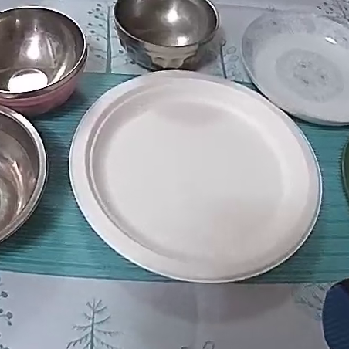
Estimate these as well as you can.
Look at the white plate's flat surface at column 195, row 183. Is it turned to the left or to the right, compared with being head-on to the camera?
Right
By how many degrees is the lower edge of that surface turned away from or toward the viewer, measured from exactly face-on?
33° toward
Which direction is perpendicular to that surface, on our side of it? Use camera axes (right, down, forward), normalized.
[0.11, -0.56, -0.82]
